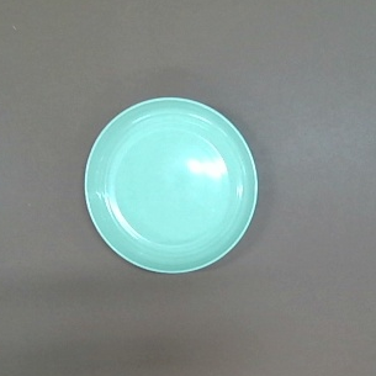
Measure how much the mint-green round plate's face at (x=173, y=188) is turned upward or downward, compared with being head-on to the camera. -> Upward by 1°.
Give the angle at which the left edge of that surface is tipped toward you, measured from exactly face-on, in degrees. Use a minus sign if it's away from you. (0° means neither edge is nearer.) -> -6
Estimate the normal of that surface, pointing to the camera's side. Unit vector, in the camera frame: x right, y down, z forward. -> [-0.07, -0.03, -1.00]
